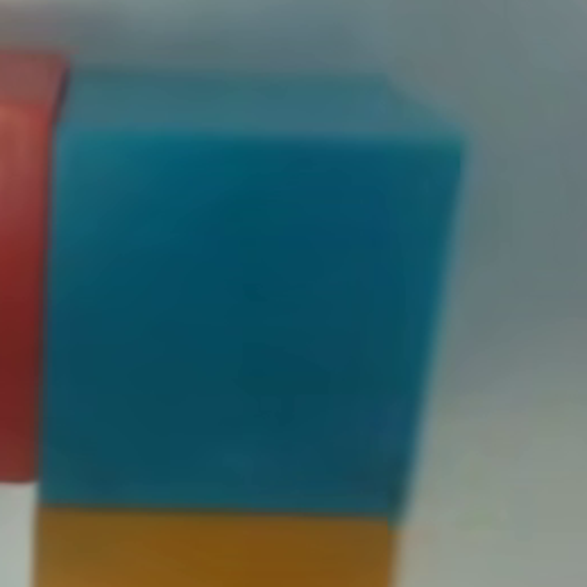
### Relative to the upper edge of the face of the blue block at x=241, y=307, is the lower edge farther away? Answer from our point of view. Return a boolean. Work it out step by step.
Normal (right, down, forward): [0.12, 0.29, -0.95]
Result: True

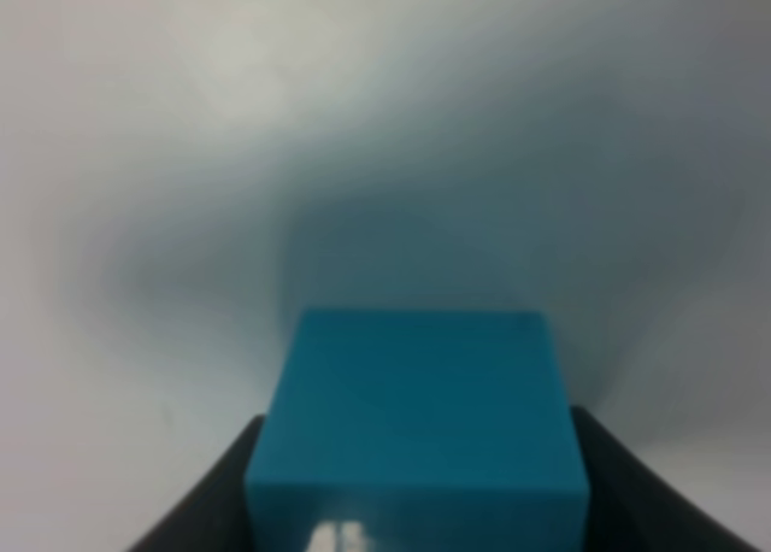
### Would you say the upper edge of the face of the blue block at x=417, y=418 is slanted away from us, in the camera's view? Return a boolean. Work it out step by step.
Normal (right, down, forward): [-0.02, -0.84, -0.55]
Result: True

